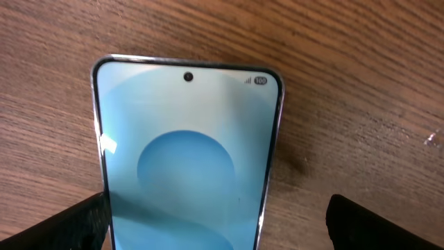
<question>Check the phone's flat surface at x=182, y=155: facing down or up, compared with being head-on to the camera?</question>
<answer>down</answer>
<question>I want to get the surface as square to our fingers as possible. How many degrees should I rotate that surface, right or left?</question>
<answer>turn it left by 4 deg</answer>
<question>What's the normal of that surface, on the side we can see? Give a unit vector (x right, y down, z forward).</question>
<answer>(0.07, 0.28, -0.96)</answer>
